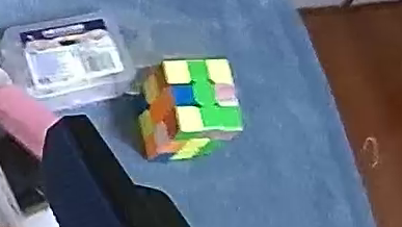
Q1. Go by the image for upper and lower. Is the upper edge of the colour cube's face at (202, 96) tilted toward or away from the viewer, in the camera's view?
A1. away from the viewer

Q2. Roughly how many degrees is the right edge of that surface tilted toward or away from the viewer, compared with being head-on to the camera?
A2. 32° away from the viewer

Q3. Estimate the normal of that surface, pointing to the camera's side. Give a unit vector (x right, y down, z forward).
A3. x=0.48, y=-0.41, z=-0.78

